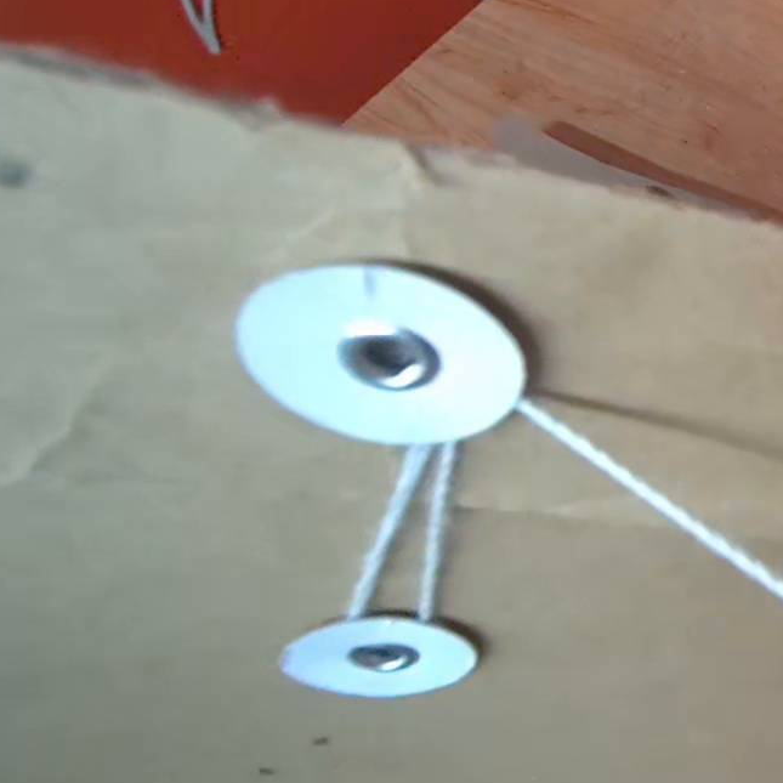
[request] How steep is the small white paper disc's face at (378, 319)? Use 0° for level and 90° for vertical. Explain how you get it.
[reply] Normal (right, down, forward): (-0.28, 0.75, -0.60)
Up: (-0.57, -0.46, -0.68)
Result: 77°.
